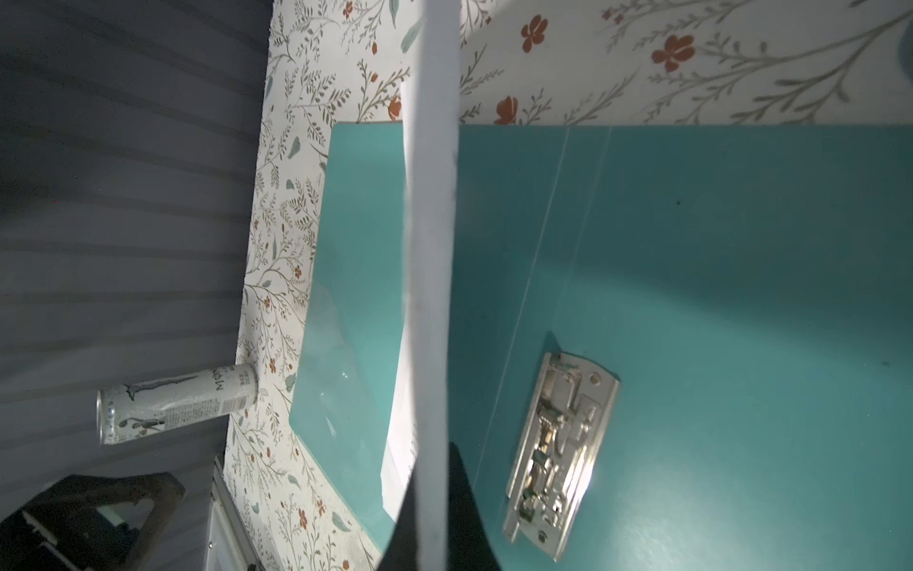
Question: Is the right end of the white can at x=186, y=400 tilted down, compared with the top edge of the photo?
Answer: no

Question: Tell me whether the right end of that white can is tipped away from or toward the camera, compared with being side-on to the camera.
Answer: away from the camera

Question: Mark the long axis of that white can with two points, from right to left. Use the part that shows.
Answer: x=257, y=382 and x=96, y=423

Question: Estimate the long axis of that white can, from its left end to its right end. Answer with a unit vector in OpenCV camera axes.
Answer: [0.60, -0.04, 0.80]

